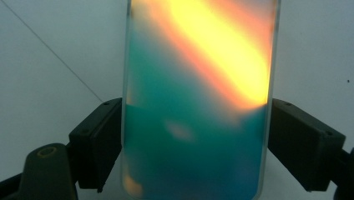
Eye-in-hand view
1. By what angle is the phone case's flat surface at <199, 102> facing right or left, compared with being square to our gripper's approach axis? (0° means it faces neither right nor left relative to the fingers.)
Left by 1°.
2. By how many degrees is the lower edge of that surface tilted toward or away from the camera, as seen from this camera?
Away by 7°.
